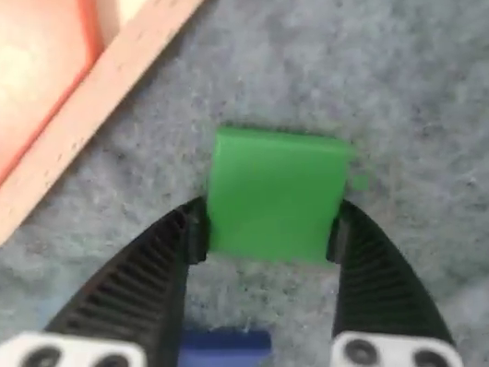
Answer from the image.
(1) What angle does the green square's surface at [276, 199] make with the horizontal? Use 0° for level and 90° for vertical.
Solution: 2°
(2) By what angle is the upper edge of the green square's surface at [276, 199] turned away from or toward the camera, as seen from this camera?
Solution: 30° toward
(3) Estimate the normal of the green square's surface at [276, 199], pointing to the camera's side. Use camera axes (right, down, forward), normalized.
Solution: (0.00, 0.47, -0.88)
